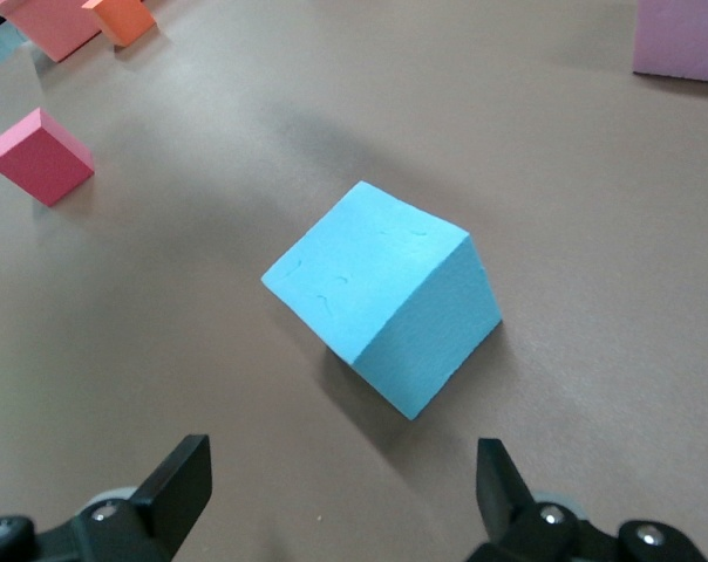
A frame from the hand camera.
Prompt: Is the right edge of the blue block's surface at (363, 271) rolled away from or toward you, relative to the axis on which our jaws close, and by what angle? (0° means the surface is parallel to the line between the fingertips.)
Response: Toward by 22°.

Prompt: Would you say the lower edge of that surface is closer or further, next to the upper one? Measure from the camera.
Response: Closer.

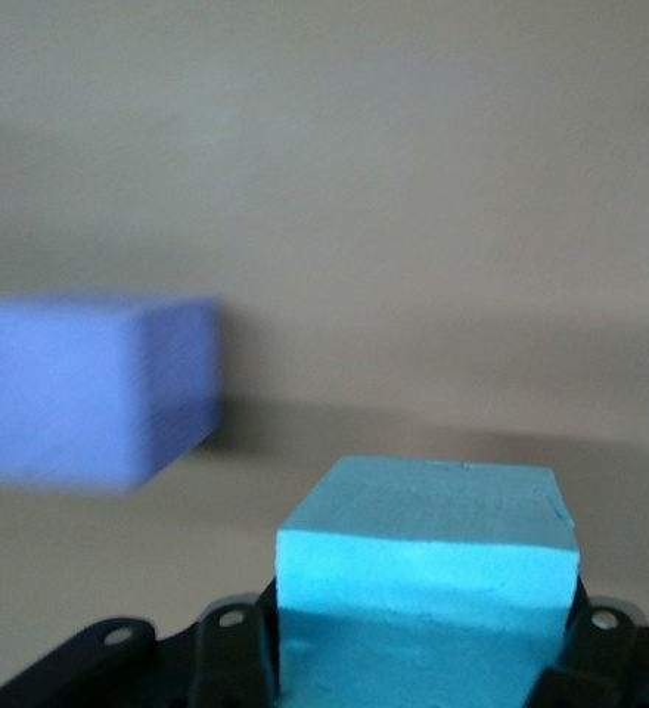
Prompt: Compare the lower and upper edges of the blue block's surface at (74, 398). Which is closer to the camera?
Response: Upper.

